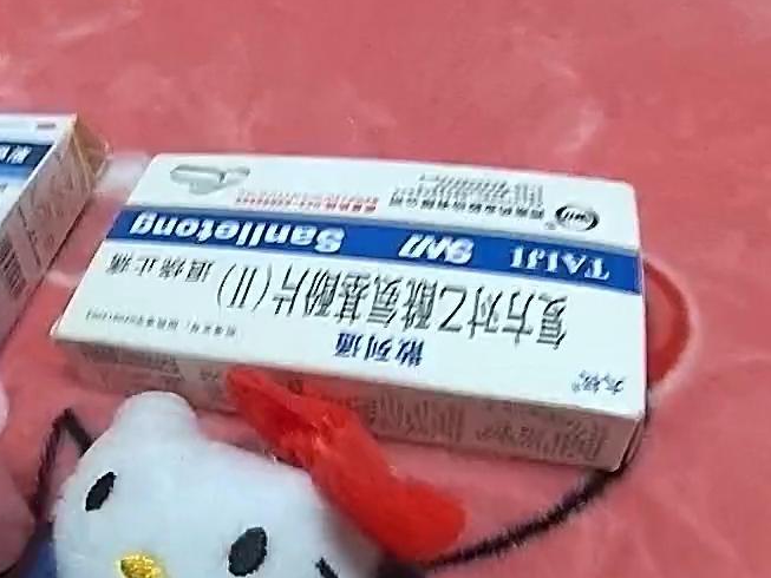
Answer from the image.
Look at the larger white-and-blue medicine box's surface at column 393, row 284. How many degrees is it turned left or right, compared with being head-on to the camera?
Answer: 4 deg left.
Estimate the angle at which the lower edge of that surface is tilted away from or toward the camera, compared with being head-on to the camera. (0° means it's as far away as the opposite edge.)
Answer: 41 deg toward.
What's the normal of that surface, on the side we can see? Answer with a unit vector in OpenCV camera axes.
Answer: x=-0.06, y=-0.66, z=-0.75
